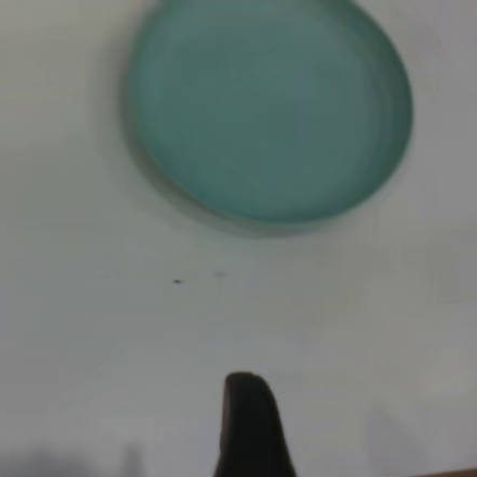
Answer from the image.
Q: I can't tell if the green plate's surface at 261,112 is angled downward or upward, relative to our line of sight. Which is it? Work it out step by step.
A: Normal (right, down, forward): [0.26, -0.32, -0.91]
Result: Up
